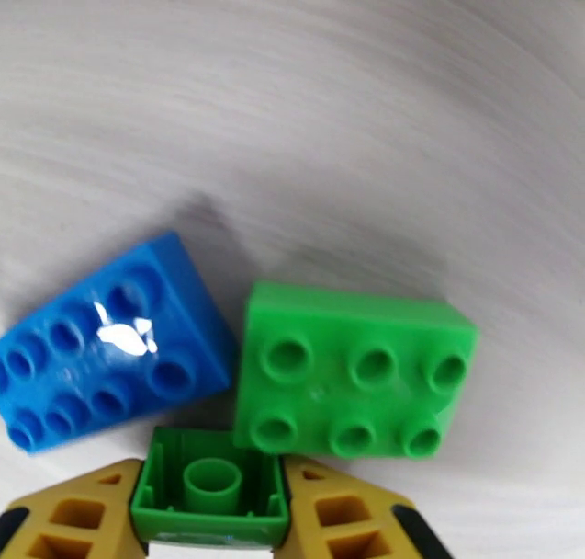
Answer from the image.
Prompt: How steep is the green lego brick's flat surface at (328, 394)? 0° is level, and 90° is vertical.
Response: 1 degree

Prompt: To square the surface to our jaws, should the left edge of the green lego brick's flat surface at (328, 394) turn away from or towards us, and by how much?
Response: turn it 9 degrees towards us

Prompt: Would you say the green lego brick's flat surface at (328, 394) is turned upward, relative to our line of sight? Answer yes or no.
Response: no

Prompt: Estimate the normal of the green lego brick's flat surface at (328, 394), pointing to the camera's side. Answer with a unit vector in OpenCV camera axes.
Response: x=0.03, y=0.22, z=-0.97

